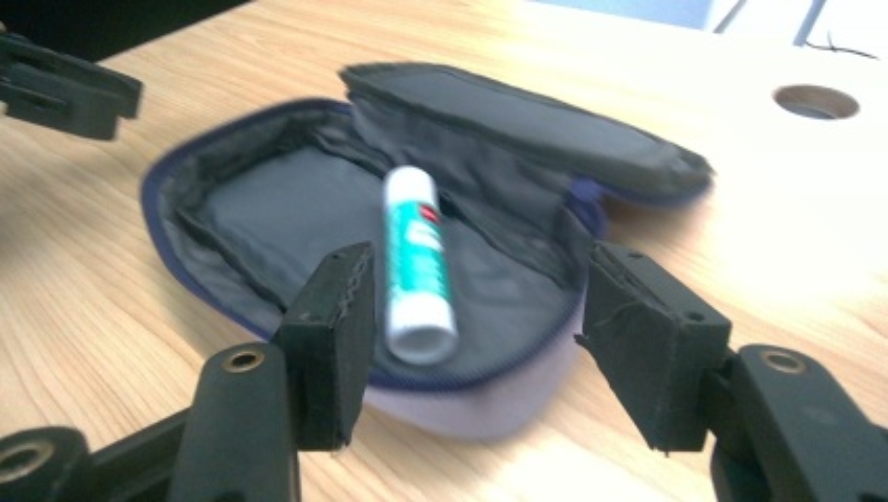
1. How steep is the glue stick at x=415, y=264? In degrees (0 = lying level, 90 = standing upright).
0°
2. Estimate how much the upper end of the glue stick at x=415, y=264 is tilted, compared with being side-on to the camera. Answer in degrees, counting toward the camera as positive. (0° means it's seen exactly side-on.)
-44
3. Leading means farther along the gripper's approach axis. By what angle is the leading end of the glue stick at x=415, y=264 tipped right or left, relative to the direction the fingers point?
left by 6°
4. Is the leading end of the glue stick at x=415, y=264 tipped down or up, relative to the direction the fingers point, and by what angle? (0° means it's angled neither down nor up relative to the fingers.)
up by 29°
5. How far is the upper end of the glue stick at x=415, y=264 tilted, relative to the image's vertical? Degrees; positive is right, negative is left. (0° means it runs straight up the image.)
-4
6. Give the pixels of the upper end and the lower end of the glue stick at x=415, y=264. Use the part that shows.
x=408, y=165 and x=422, y=364
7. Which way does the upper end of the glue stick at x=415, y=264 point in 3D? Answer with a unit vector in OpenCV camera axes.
[-0.10, -0.73, 0.68]
